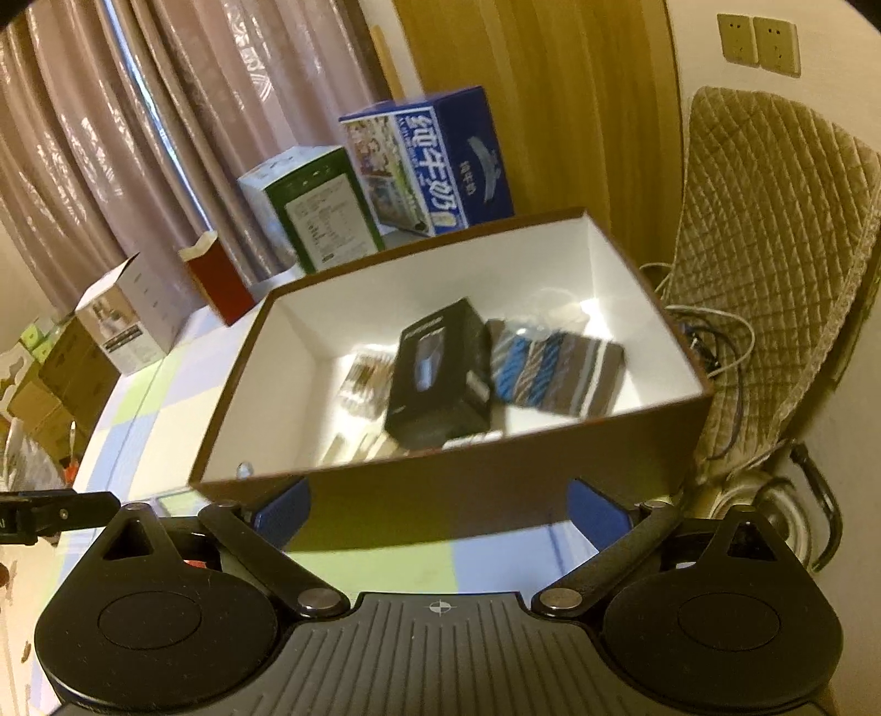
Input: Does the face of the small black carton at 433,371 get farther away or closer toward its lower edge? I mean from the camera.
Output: closer
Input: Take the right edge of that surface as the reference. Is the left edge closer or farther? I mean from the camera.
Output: farther
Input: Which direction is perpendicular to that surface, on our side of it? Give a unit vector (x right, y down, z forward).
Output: (-0.54, -0.61, -0.58)
